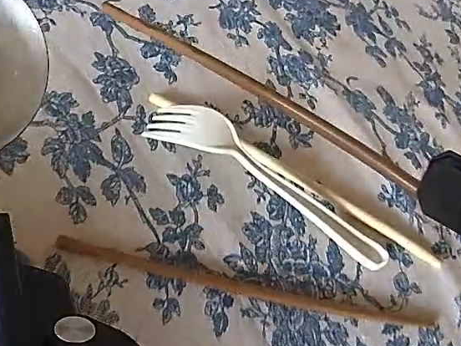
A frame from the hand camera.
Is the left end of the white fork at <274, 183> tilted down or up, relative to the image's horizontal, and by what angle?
35° up

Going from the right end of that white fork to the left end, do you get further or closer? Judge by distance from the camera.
closer

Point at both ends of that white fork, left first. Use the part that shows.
<157, 106> and <385, 263>

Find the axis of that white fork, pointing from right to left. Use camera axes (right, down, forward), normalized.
(-0.82, -0.53, -0.21)

